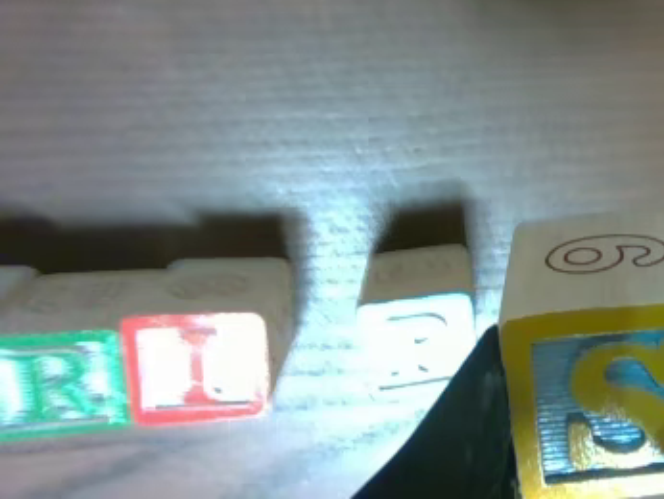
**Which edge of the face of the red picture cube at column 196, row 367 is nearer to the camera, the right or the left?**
right

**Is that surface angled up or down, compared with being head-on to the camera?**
down

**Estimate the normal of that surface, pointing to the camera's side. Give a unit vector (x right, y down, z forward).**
x=-0.14, y=0.42, z=-0.90

